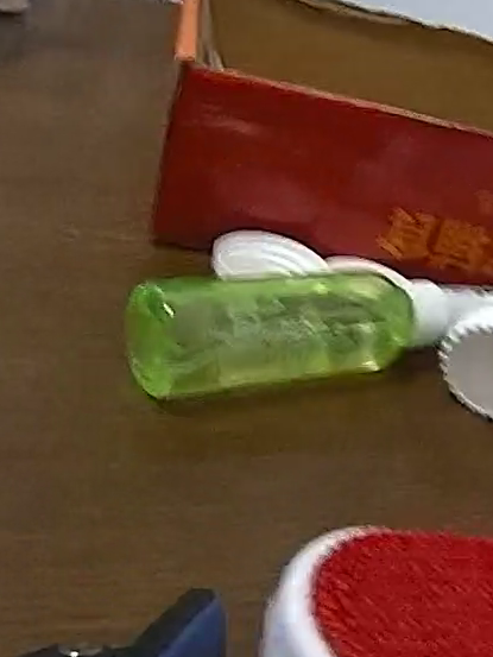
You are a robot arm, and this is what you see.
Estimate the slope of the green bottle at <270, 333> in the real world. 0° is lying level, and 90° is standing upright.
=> 1°.
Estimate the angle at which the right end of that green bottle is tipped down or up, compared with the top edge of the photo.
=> Up by 6°.
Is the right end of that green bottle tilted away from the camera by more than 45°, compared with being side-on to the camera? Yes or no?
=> No.
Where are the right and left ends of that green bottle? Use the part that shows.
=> <415, 318> and <127, 349>
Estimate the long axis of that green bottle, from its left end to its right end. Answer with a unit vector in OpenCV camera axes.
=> (0.86, -0.09, 0.51)
